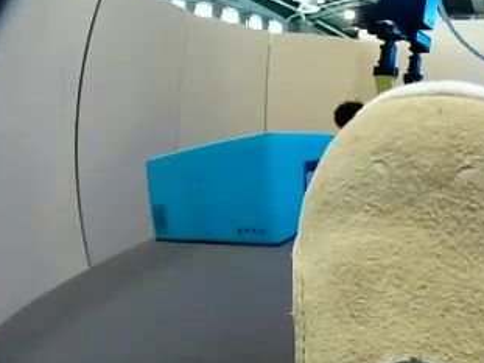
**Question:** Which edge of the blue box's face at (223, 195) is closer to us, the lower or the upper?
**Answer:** upper

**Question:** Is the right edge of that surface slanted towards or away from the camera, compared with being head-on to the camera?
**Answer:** towards

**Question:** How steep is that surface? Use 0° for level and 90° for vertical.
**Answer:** 88°

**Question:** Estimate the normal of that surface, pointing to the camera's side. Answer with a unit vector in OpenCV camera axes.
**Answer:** x=-0.65, y=0.15, z=-0.74

